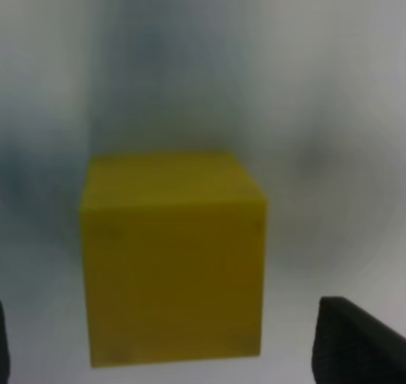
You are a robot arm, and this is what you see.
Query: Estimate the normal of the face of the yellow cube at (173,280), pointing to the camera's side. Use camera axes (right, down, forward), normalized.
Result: x=0.15, y=0.30, z=-0.94
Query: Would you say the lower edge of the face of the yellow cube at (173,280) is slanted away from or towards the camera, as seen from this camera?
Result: Away
